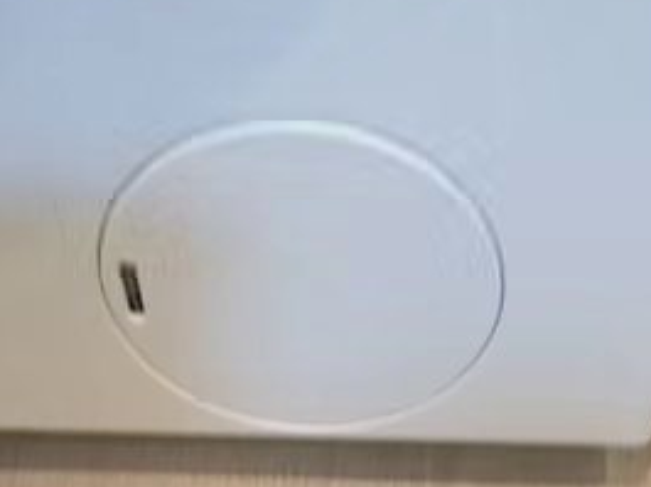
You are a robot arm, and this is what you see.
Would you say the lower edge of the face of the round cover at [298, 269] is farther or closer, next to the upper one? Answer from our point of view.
farther
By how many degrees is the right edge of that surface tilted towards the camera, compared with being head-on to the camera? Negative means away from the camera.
4
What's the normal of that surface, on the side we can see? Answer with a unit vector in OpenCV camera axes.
[-0.04, 0.70, -0.72]
